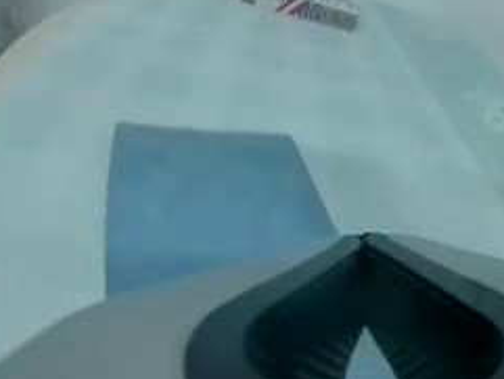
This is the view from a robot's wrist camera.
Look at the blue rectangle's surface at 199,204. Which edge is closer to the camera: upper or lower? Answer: lower
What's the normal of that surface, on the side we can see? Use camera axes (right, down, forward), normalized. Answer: [0.09, -0.63, -0.77]
